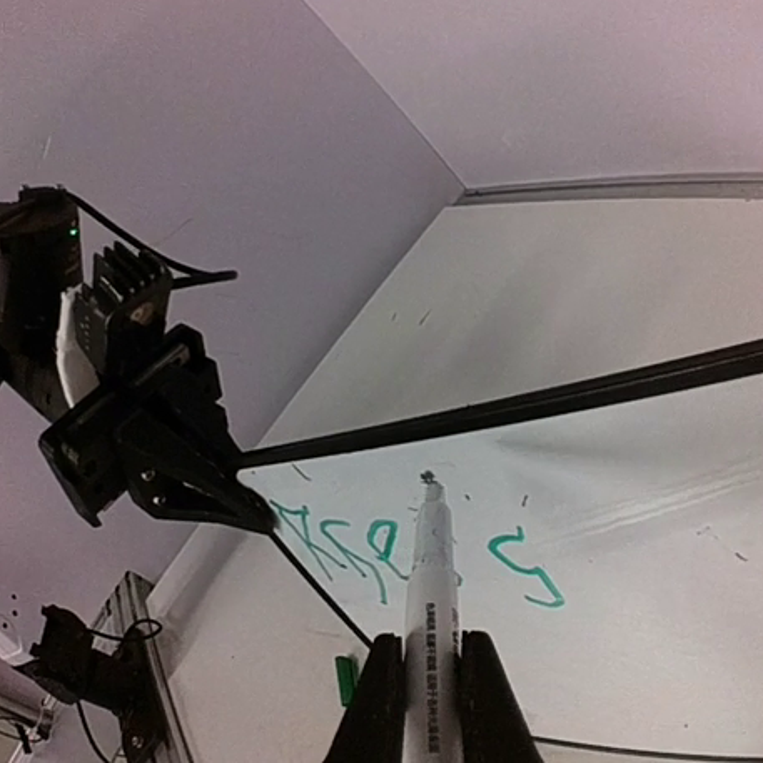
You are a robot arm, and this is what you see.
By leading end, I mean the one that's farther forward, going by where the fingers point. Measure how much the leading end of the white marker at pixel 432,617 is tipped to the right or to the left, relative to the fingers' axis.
0 degrees

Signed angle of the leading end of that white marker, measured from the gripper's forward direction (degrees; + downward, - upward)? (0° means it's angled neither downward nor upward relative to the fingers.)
13

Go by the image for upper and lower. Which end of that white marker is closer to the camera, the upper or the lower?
Lower

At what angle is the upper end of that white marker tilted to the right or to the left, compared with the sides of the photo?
Right by 1 degree

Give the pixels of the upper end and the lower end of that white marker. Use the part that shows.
434,473 and 430,762

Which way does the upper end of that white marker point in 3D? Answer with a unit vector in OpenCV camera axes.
(0.09, -0.27, 0.96)

